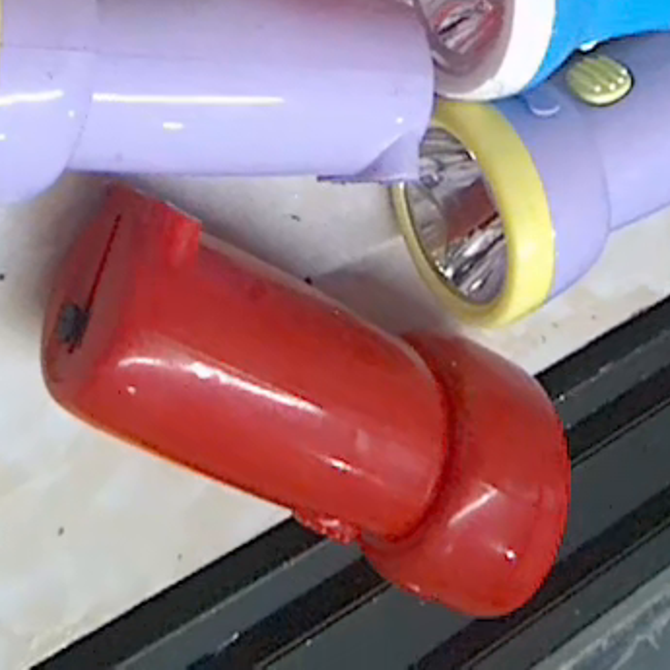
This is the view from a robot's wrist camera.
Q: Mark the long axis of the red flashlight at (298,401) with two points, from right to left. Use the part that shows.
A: (563,532) and (56,281)
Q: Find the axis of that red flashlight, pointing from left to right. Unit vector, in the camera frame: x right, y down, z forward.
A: x=0.72, y=0.30, z=0.62
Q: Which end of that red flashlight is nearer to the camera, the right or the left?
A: left
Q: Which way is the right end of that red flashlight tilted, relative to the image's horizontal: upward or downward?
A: down
